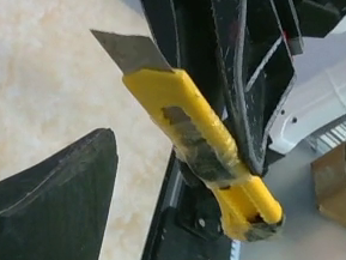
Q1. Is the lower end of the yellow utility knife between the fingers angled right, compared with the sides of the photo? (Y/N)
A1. Y

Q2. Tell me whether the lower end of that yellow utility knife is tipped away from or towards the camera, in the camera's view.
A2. Away from the camera

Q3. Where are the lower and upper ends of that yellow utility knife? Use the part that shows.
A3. <271, 236> and <110, 18>

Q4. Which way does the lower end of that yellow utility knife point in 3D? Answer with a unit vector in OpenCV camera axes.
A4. x=0.46, y=0.58, z=0.68

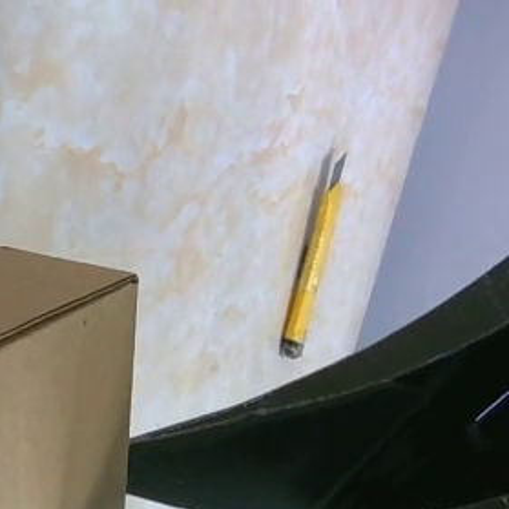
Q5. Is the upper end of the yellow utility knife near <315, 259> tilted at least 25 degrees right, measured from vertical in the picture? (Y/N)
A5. N

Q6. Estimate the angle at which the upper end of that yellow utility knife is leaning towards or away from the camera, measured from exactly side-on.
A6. Towards the camera by 6 degrees

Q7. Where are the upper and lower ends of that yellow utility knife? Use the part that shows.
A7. <344, 154> and <287, 356>

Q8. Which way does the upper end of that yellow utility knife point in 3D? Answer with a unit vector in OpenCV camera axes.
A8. x=0.19, y=-0.98, z=-0.11

